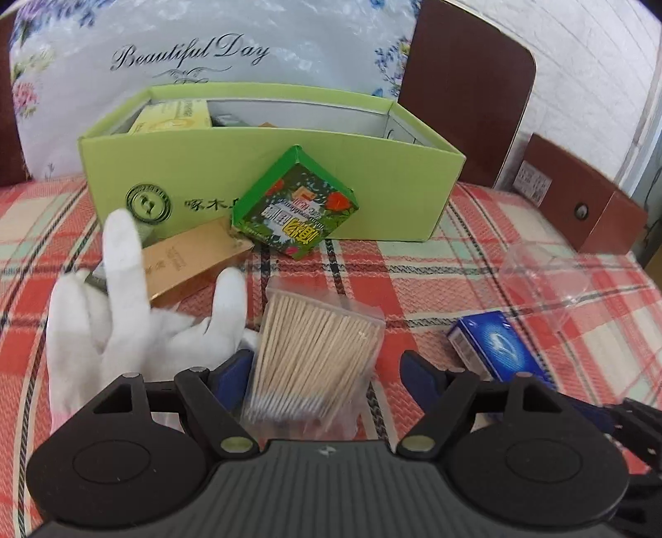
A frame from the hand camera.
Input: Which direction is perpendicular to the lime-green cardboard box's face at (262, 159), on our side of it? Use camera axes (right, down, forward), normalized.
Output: [0.19, 0.72, -0.67]
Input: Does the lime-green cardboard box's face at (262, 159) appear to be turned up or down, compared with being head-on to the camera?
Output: Down.
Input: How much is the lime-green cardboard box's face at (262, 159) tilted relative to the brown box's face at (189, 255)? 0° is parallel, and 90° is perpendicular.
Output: 84°.
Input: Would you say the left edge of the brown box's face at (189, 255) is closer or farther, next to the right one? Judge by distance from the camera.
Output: Closer.
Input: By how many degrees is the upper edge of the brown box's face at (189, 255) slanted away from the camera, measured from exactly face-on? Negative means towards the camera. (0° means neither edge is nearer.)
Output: 38
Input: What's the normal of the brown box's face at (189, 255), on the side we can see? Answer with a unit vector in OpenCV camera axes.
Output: [0.48, -0.58, -0.66]
